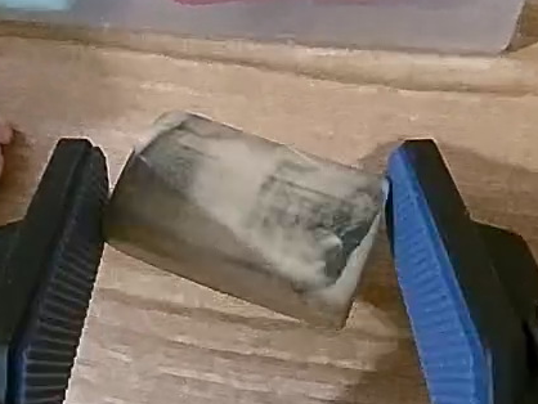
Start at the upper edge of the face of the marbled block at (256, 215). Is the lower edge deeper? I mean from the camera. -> No
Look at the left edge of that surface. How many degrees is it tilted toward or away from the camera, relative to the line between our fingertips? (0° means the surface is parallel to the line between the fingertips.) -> 1° away from the camera
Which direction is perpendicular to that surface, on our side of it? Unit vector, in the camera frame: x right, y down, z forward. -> x=0.02, y=-0.39, z=-0.92
